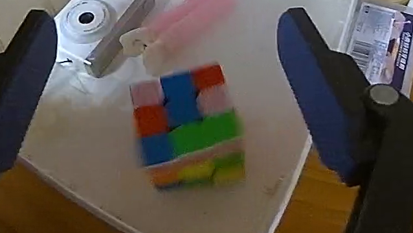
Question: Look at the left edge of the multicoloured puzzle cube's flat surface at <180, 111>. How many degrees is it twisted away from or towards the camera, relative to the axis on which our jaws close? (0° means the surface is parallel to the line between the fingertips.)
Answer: Away by 8 degrees.

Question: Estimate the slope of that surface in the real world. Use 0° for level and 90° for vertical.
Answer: 5 degrees.

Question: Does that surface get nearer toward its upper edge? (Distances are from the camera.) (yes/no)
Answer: No.

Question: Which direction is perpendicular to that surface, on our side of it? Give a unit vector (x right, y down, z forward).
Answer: (-0.07, -0.37, -0.93)

